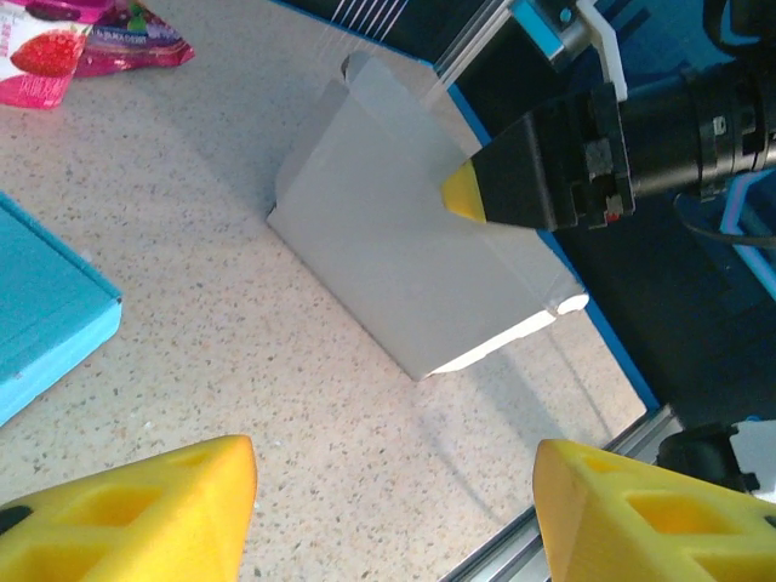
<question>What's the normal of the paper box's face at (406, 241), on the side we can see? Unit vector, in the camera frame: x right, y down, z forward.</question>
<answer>(-0.53, 0.51, -0.68)</answer>
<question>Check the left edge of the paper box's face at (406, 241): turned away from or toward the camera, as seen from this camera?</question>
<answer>Away.</answer>
